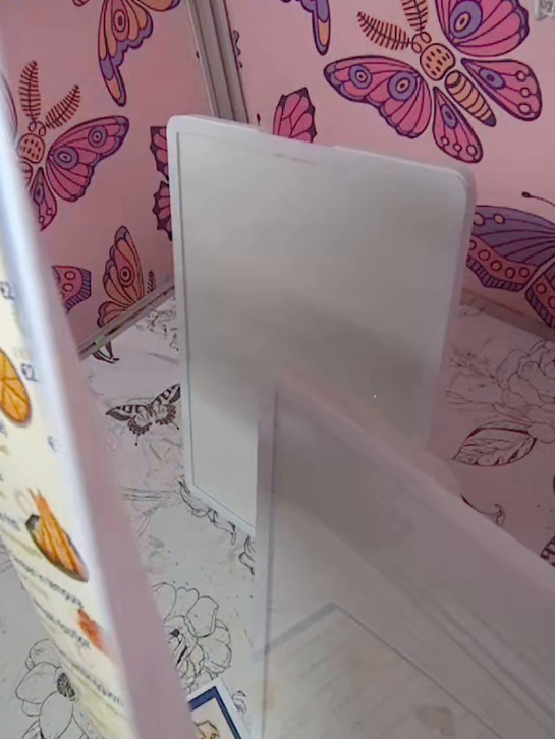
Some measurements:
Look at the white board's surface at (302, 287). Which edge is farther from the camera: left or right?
The left edge

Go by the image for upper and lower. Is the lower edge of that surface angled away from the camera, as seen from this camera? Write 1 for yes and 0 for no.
1

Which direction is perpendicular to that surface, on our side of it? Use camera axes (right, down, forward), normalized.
(-0.68, 0.34, -0.64)

